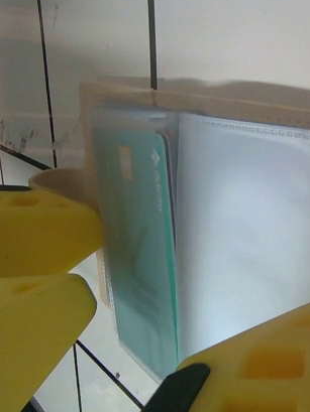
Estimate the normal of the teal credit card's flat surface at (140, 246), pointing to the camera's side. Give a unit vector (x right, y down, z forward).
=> (-0.86, 0.22, -0.47)
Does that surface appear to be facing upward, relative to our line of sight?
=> No.
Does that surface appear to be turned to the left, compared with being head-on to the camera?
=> Yes.
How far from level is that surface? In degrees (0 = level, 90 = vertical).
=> 1 deg.
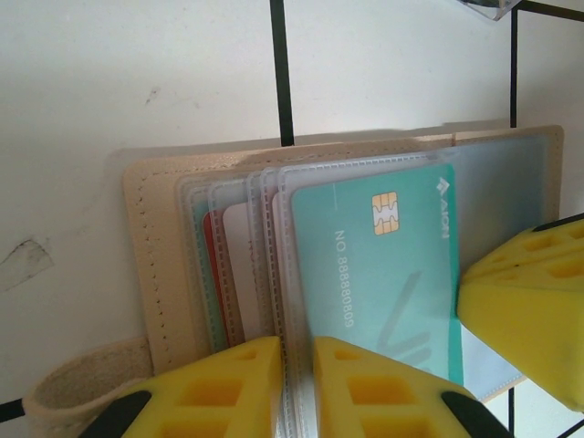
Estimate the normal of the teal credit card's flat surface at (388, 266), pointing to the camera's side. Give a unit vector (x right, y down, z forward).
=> (0.42, 0.10, -0.90)
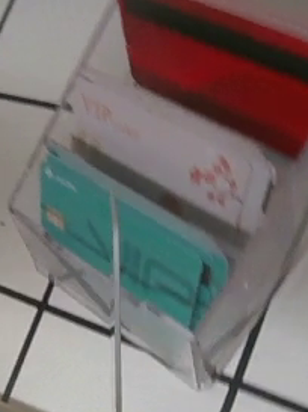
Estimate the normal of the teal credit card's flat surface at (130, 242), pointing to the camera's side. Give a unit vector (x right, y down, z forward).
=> (-0.63, 0.36, -0.68)
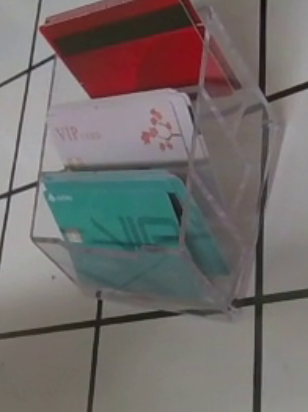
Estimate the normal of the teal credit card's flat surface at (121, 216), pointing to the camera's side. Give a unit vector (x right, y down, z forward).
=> (-0.61, 0.49, -0.62)
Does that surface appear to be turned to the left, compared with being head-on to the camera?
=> Yes.
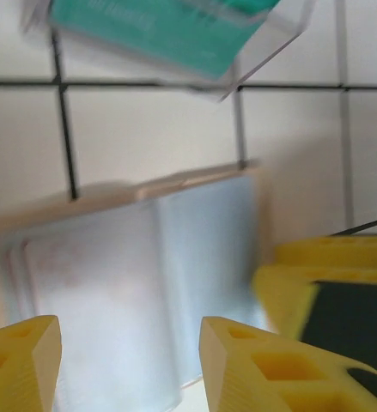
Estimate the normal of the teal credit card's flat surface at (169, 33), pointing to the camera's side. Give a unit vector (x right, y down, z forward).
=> (0.17, 0.91, -0.38)
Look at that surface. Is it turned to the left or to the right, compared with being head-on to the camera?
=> To the right.
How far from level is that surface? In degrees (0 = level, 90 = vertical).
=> 64 deg.
